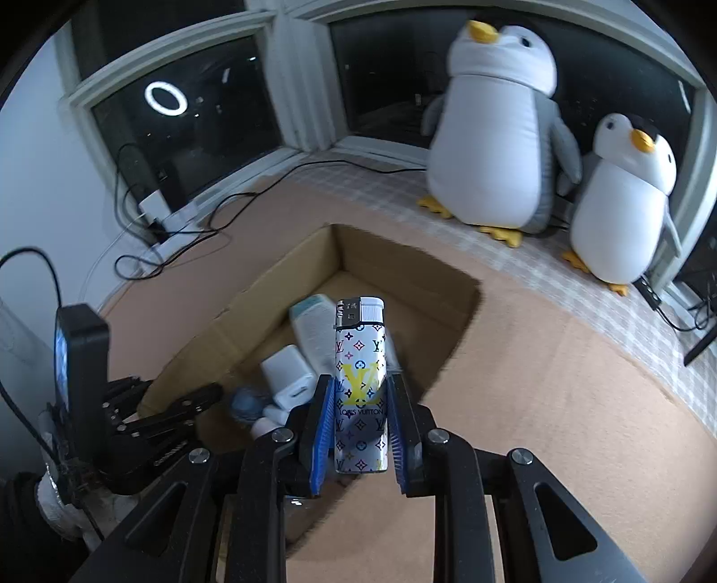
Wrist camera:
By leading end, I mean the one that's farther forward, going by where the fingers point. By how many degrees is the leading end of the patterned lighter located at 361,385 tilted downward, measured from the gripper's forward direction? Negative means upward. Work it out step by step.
Ends: upper 360,297; lower 362,473
Axis, lower to upper (right, down, forward): (-0.01, -0.92, 0.40)
Fingers: (0.00, -0.19, 0.98)
Result: -56
